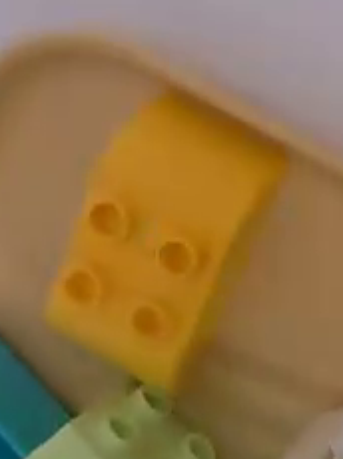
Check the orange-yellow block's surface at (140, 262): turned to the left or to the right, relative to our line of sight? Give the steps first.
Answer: Normal (right, down, forward): [-0.41, 0.10, -0.91]
Result: Left
